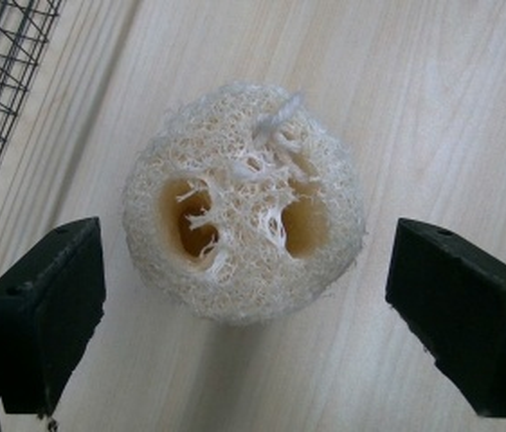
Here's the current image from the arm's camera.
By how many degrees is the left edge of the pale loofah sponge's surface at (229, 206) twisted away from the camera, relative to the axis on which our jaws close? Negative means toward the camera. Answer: 7
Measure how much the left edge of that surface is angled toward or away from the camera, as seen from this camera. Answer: 5 deg away
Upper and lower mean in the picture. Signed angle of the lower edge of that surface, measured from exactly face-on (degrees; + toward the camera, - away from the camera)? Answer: -6
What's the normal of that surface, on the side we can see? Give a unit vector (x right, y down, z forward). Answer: x=-0.02, y=0.13, z=-0.99
